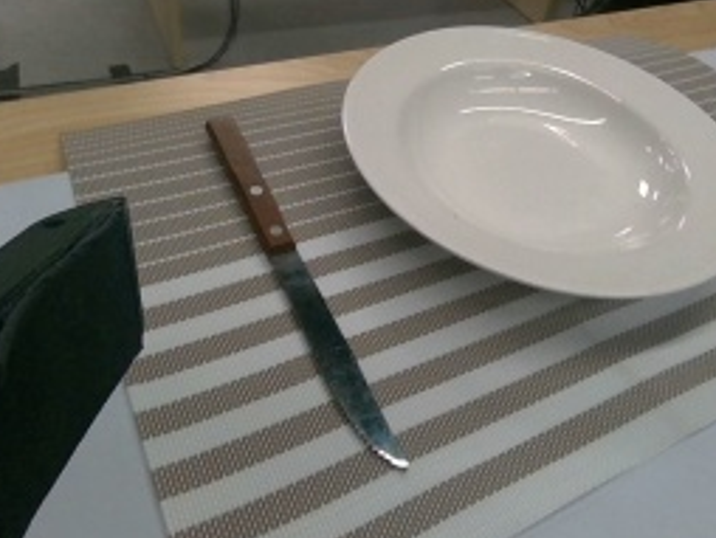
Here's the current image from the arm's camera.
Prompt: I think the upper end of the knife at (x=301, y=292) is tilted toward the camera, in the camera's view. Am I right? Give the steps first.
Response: Ends: upper (x=215, y=117); lower (x=392, y=474)
Axis, lower to upper (right, down, forward): x=-0.43, y=-0.75, z=0.50
Result: No.

